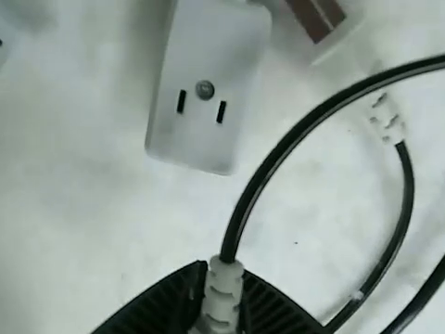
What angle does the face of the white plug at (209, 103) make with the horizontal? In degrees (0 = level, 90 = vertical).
5°.

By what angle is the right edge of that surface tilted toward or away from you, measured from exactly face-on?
Toward by 6°.

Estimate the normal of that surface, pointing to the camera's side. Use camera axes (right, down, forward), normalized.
[-0.07, 0.28, -0.96]

